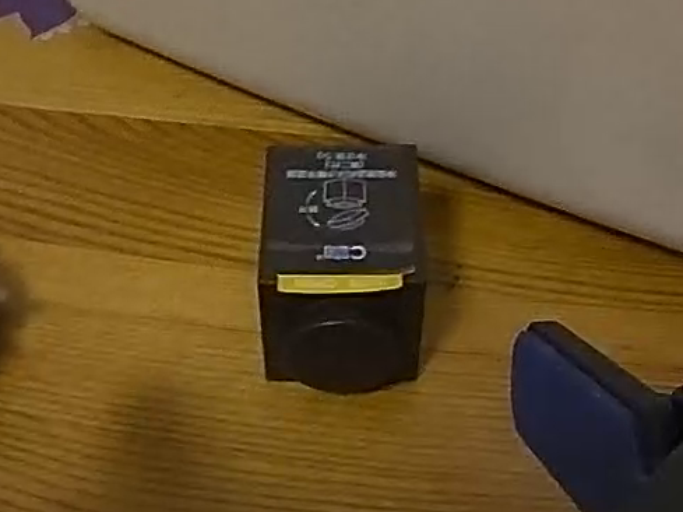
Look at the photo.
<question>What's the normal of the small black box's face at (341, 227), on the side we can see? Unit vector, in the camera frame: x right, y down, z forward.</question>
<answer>(-0.01, -0.68, -0.73)</answer>
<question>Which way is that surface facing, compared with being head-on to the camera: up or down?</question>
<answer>Up.</answer>
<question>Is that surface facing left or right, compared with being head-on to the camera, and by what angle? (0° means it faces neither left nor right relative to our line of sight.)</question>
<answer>1 degree left.</answer>
